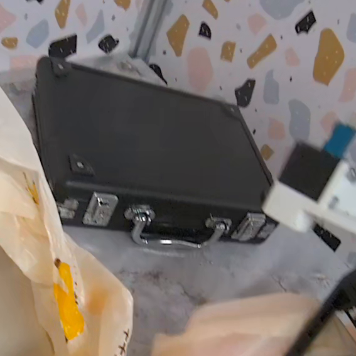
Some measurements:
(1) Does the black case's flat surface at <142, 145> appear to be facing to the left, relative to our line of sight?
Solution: No
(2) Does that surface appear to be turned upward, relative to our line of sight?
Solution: Yes
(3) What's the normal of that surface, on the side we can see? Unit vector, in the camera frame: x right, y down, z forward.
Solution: x=0.43, y=-0.72, z=-0.55
